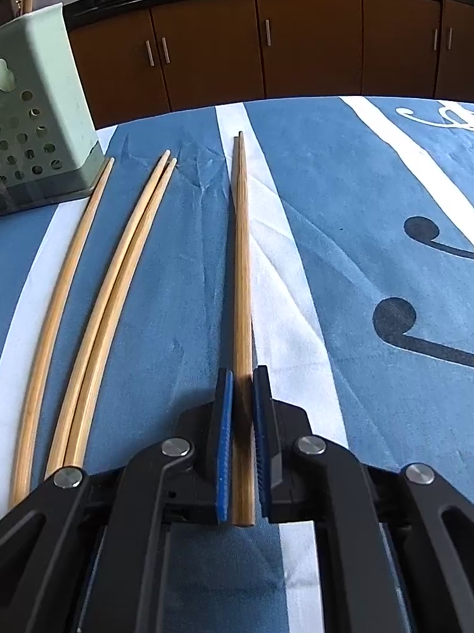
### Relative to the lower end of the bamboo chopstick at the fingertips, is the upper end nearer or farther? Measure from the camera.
Farther

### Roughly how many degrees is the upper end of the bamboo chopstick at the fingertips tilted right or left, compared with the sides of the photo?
0°

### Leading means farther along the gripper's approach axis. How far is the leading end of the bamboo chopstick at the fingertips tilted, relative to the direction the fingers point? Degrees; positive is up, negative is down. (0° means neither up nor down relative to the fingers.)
35

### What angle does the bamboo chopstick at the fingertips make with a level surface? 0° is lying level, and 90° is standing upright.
0°

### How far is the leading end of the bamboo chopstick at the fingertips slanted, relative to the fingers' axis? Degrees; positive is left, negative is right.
0

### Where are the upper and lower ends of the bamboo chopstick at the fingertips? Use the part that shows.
(x=241, y=131) and (x=243, y=526)

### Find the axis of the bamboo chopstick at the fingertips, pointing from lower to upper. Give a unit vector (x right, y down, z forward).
(0.01, -0.81, 0.59)

